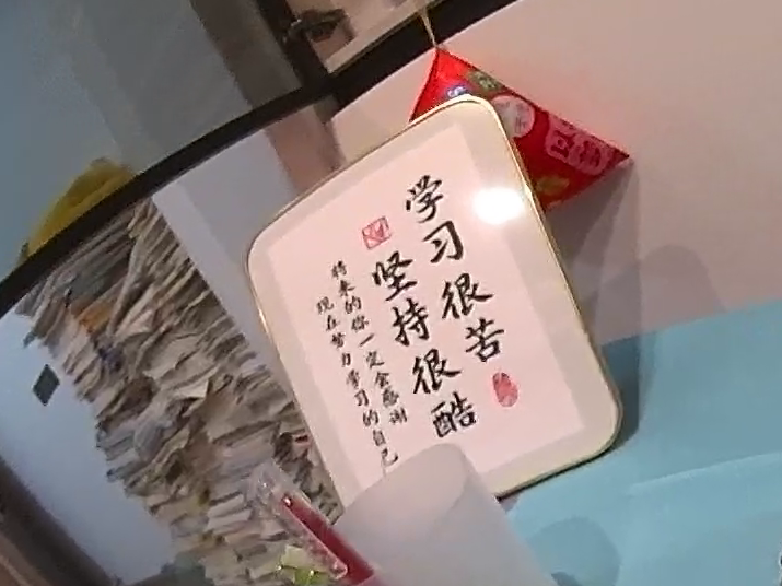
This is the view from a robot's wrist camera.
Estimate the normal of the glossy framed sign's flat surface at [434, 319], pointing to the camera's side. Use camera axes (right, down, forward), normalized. x=-0.47, y=-0.06, z=-0.88
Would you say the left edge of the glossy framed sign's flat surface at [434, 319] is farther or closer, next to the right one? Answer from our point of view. Farther
